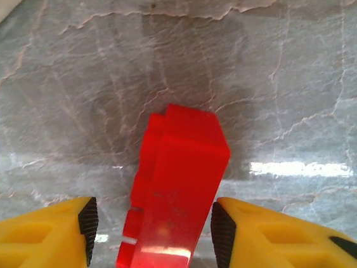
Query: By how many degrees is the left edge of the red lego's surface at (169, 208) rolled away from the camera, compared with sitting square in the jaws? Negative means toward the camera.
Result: 5
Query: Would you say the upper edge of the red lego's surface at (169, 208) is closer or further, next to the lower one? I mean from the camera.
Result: Closer
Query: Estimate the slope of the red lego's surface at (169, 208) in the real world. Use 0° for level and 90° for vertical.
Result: 3 degrees
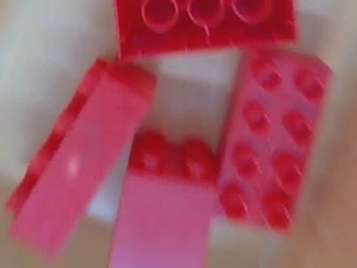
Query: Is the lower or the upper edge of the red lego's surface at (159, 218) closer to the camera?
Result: Upper
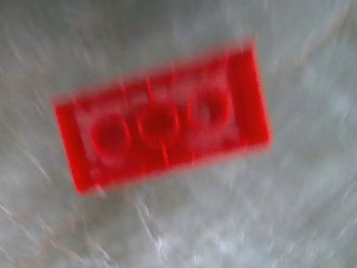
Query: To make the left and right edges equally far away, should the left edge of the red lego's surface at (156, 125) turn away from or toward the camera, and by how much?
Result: Turn it away from the camera by 2 degrees
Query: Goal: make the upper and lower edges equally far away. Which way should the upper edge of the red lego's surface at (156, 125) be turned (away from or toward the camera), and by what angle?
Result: 0 degrees
